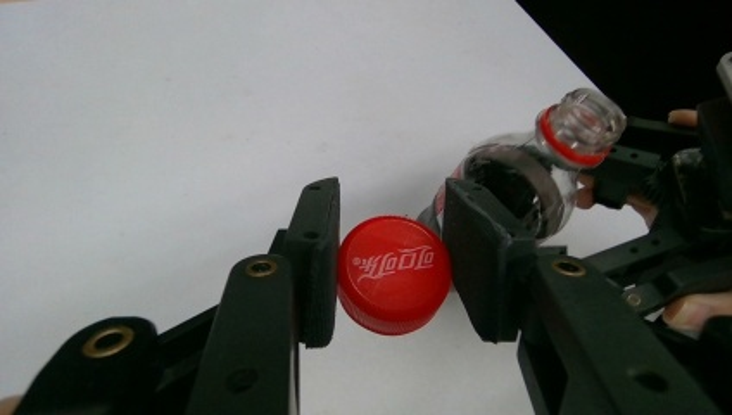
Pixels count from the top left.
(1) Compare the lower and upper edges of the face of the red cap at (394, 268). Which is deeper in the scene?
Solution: The upper edge
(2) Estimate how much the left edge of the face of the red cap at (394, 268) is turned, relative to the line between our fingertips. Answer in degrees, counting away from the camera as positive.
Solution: -4
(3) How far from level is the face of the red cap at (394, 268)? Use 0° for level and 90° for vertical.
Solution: 14 degrees
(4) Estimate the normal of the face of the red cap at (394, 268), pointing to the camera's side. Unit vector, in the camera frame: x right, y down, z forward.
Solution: (0.06, -0.52, -0.85)
